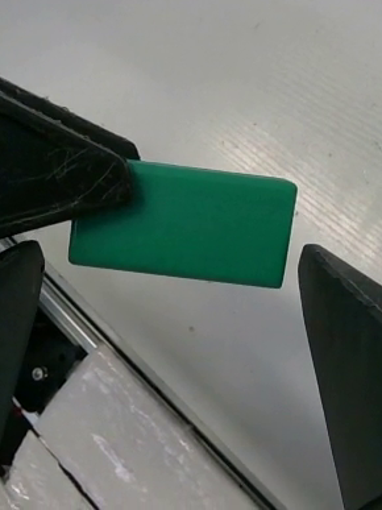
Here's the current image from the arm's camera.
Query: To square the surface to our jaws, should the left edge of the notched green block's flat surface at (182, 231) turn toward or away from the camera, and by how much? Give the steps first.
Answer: Normal (right, down, forward): x=0.01, y=0.17, z=-0.99
Line between the fingertips: x=1.00, y=0.00, z=0.00
Result: turn it away from the camera by 1°
